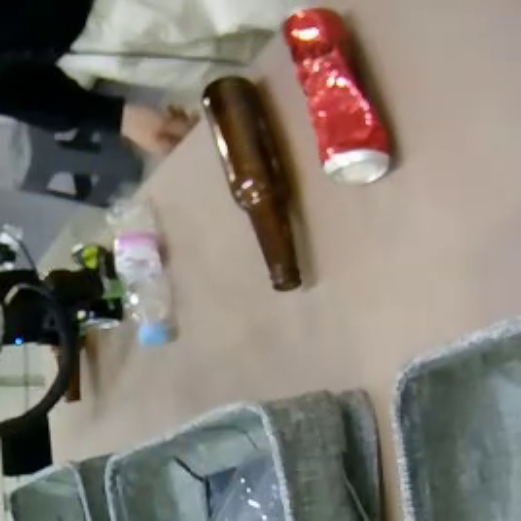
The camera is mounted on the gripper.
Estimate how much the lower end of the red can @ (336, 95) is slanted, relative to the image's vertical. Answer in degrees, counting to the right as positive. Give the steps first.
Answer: Ends: lower (364, 183); upper (303, 9)
Result: 19
